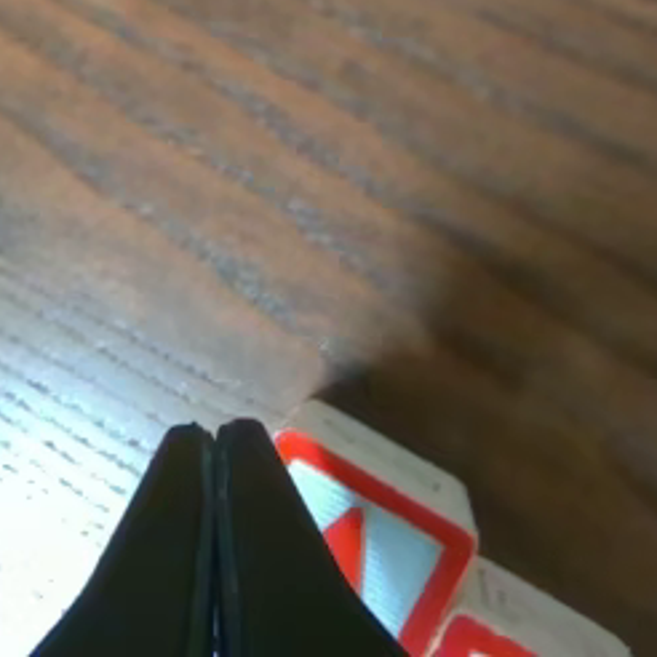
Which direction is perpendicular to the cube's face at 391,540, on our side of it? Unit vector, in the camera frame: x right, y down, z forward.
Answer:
[0.02, -0.23, -0.97]
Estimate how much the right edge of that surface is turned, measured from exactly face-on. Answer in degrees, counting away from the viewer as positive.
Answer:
5
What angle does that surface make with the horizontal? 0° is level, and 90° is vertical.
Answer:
18°
